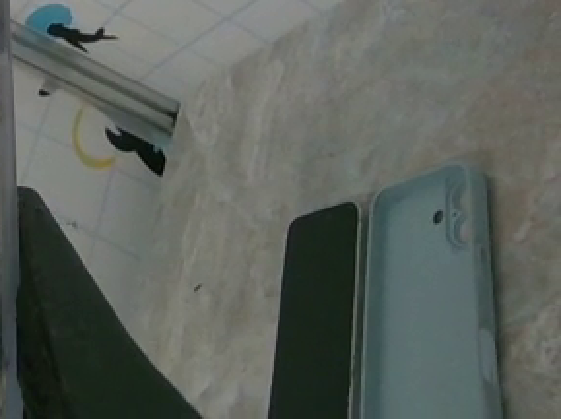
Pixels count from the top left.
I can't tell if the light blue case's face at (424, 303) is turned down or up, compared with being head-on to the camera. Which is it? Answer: up
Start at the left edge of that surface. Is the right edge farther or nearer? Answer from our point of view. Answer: nearer
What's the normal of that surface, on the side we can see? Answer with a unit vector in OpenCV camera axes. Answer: x=-0.79, y=-0.36, z=-0.50
